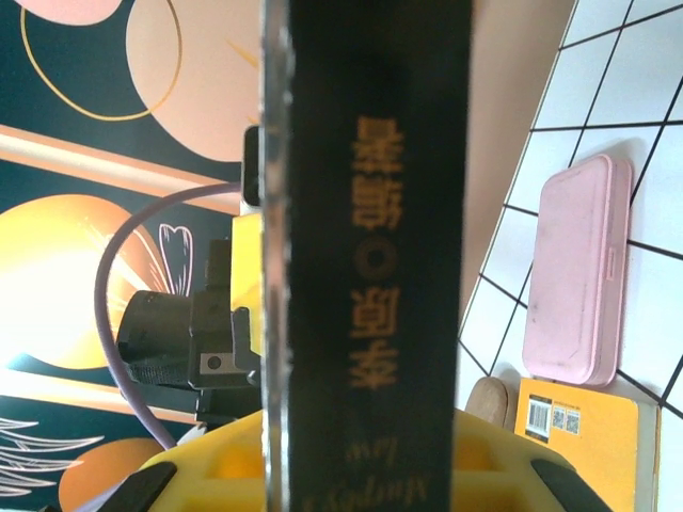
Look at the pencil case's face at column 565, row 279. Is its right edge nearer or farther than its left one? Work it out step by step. Normal (right, down, forward): [-0.95, -0.22, -0.21]
Result: Nearer.
